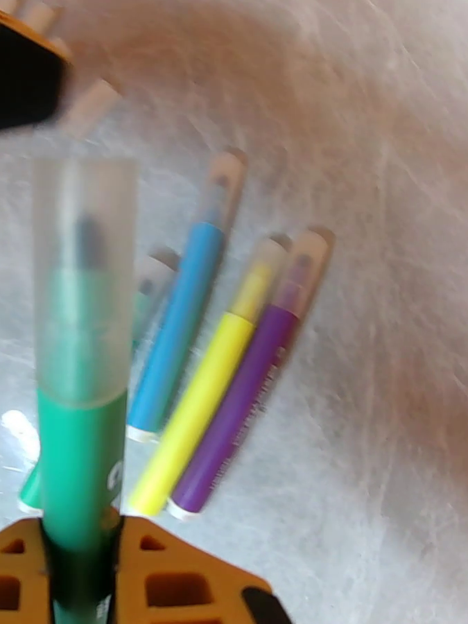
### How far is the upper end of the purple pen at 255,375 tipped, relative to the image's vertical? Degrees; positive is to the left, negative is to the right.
-26

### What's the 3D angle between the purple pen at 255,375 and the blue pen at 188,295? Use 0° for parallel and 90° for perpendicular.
8 degrees.

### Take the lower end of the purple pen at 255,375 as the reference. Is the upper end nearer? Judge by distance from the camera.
No.

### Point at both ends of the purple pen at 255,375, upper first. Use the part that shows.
318,226 and 176,517

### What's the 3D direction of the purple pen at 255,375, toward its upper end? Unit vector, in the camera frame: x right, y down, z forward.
x=0.43, y=-0.87, z=0.23

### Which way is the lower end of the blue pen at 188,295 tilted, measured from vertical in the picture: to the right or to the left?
To the left.

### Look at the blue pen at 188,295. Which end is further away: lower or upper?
The upper end.

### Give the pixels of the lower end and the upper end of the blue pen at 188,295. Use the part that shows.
135,440 and 232,149

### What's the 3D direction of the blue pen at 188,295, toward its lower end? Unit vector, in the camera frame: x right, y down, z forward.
x=-0.29, y=0.93, z=-0.24

